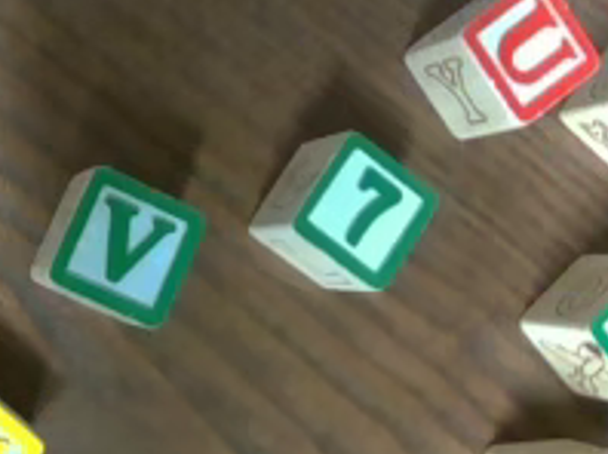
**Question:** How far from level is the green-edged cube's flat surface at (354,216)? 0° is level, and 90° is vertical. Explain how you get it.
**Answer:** Normal (right, down, forward): [0.37, -0.03, -0.93]
Up: [0.39, -0.03, -0.92]
Result: 1 degree.

